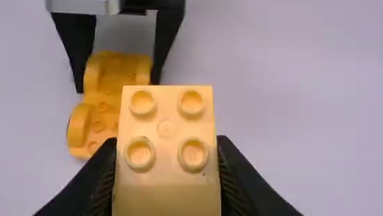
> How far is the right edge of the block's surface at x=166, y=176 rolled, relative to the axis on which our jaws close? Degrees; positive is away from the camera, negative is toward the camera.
0
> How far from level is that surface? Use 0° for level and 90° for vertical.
8°
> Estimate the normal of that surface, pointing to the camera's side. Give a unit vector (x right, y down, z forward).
(0.05, -0.29, -0.96)
